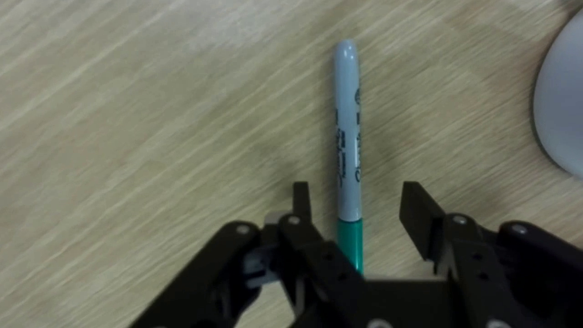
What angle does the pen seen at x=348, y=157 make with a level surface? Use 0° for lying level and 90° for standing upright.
3 deg.
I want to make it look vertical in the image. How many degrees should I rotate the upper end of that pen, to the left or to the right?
Turn it 1 deg right.
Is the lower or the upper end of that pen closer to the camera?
Upper.
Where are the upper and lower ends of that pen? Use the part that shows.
x=346, y=39 and x=351, y=272
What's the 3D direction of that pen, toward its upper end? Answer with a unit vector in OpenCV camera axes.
[-0.07, -0.96, -0.27]
